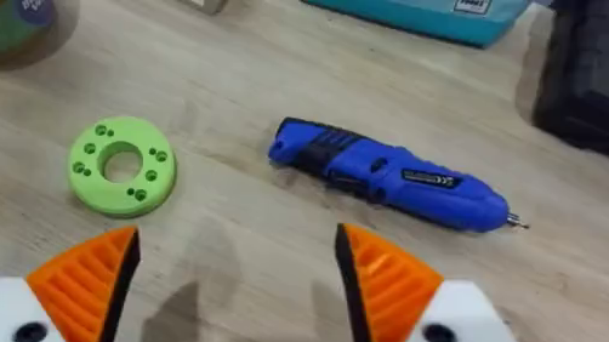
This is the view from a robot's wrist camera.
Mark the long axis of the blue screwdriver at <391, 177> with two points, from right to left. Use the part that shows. <528, 227> and <275, 135>
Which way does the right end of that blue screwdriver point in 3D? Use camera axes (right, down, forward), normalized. x=0.93, y=0.36, z=0.05
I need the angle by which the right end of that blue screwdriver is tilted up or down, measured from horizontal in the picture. 20° down
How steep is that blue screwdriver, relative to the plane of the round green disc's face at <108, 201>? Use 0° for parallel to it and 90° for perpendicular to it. 2°
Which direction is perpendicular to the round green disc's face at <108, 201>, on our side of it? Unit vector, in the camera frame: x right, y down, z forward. x=0.22, y=-0.37, z=-0.90
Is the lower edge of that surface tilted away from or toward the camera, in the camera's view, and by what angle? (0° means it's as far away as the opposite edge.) 18° toward
